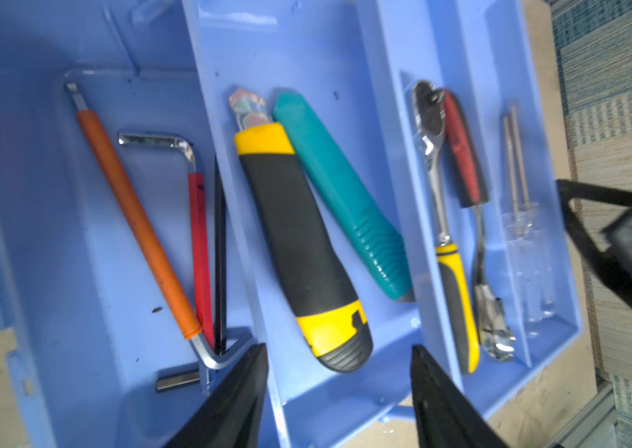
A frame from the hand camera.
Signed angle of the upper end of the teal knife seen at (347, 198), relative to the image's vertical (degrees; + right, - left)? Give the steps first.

Ends: upper (281, 93); lower (411, 298)
Result: -32

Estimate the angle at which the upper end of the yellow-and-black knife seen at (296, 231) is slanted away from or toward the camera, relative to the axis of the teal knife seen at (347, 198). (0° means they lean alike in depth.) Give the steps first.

Ends: upper (240, 88); lower (351, 372)
Axis, lower to upper (right, down, forward): (-0.38, -0.92, -0.04)
Other ends: upper (281, 93); lower (411, 298)
Other axis, lower to upper: (-0.57, -0.81, -0.13)
Result: away by 4°

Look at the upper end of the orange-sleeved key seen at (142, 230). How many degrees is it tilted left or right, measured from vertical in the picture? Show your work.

Ends: upper (80, 101); lower (194, 336)
Result: left by 26°

